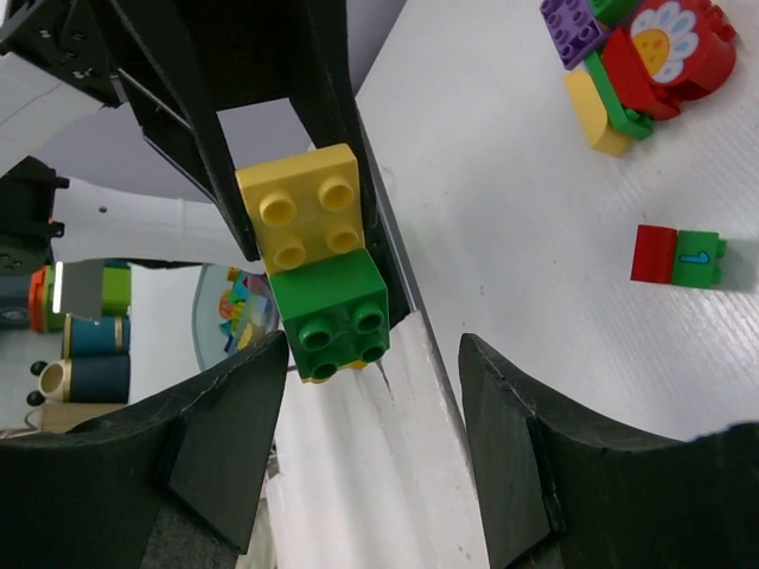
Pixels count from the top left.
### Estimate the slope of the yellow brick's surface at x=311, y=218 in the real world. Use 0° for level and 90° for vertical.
88 deg

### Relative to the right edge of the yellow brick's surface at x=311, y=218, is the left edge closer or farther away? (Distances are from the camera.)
closer

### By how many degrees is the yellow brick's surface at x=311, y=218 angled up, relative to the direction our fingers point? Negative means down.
9

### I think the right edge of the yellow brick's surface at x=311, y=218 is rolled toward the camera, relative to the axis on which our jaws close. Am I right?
nope

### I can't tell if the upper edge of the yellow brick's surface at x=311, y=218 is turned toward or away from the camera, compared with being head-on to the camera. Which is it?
toward

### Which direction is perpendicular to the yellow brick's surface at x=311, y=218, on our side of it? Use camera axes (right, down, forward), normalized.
x=0.34, y=0.62, z=-0.71

